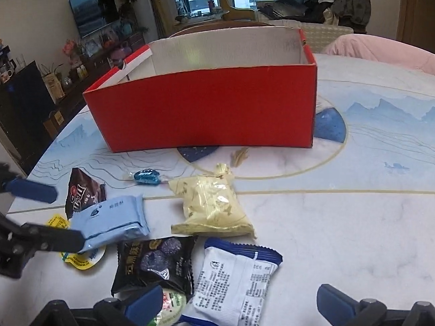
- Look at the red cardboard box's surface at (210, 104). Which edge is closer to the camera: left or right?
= right
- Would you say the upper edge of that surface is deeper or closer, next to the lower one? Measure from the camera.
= closer
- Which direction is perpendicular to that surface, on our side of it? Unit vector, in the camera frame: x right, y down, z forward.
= x=-0.19, y=0.72, z=-0.67
